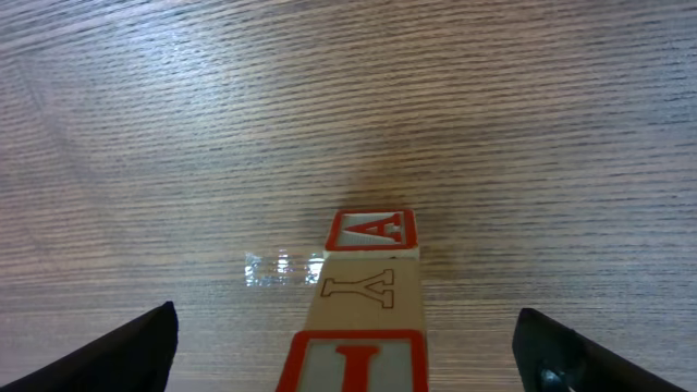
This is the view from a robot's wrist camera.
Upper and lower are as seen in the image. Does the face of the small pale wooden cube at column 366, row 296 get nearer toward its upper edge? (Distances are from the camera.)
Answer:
No
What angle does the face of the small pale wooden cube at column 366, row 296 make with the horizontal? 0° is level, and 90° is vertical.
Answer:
87 deg
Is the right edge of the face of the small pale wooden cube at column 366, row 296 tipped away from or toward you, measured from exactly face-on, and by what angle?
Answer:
Toward by 5 deg
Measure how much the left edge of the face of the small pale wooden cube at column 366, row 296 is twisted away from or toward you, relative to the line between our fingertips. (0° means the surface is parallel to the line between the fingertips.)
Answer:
Away by 6 deg
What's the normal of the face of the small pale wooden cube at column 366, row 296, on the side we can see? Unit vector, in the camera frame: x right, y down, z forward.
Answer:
[-0.09, -0.89, -0.44]
